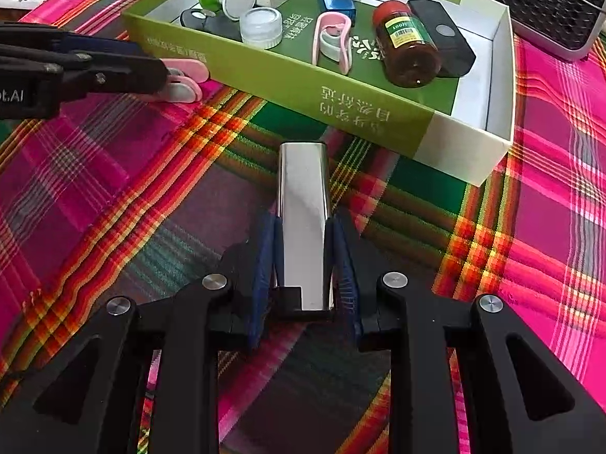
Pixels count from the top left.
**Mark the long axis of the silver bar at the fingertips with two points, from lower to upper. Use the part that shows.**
<306, 316> and <299, 142>

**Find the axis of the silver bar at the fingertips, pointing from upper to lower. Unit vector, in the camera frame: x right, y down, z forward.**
(0.03, 0.93, -0.37)

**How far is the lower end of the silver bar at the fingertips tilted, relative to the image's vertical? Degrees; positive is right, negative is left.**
2

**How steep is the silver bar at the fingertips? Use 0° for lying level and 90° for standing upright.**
0°

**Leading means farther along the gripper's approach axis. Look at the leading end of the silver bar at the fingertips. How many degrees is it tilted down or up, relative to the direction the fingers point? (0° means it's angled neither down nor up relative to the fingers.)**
38° up

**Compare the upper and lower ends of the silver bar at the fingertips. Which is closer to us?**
lower

